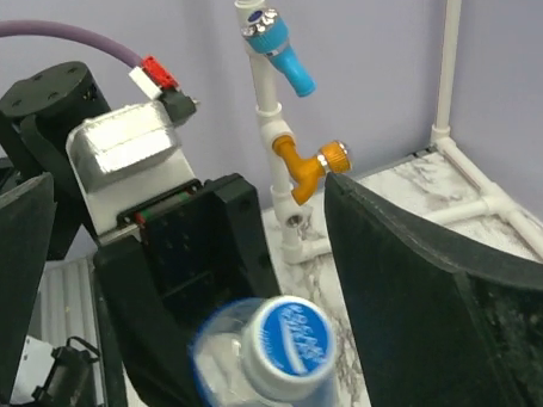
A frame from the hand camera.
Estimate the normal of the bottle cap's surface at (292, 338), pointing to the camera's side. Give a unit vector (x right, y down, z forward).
(0.17, -0.42, -0.89)
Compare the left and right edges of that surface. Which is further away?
The right edge
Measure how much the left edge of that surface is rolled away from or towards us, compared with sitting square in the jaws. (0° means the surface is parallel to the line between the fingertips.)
4° towards us
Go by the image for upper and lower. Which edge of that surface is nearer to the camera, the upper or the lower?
The lower edge
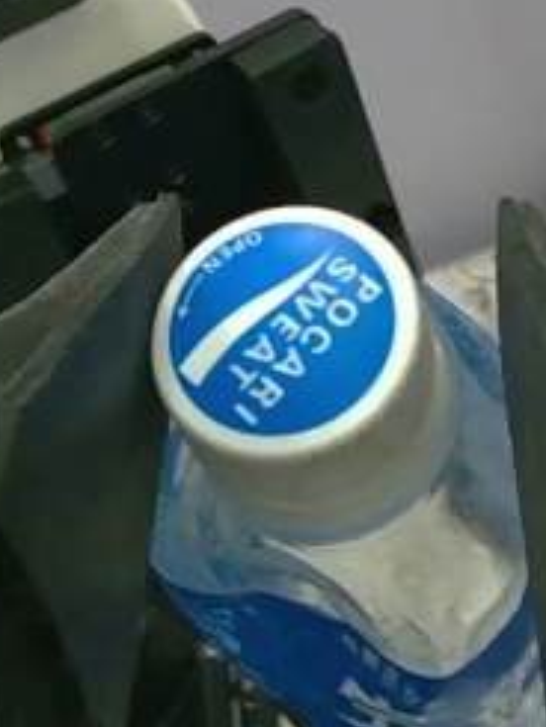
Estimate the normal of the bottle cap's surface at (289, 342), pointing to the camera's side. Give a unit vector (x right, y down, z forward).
(-0.29, -0.29, -0.91)
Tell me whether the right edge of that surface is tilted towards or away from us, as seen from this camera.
Towards us
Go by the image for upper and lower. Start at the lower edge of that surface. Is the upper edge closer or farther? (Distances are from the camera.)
Farther
